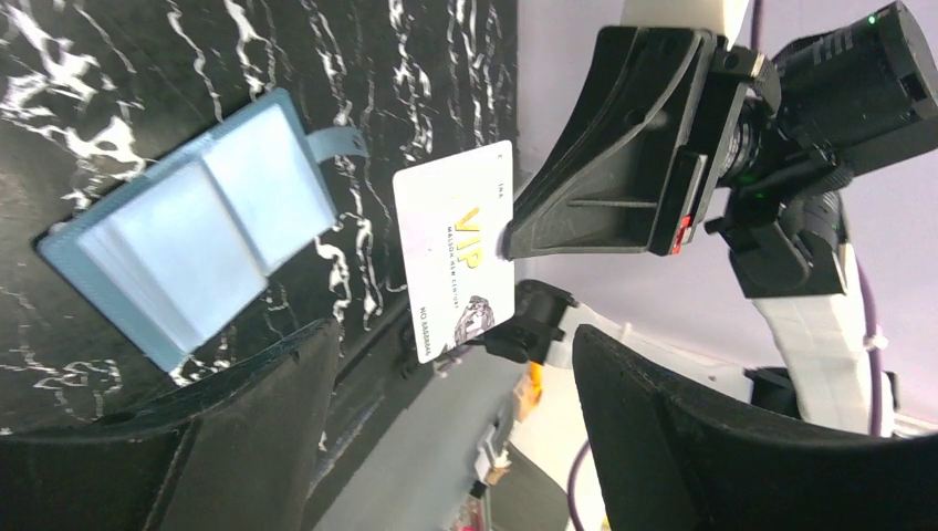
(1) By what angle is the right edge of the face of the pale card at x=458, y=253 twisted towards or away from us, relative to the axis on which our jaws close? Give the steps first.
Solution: Normal (right, down, forward): x=0.57, y=0.37, z=-0.74
Line between the fingertips: x=1.00, y=0.00, z=0.02
Result: away by 33 deg
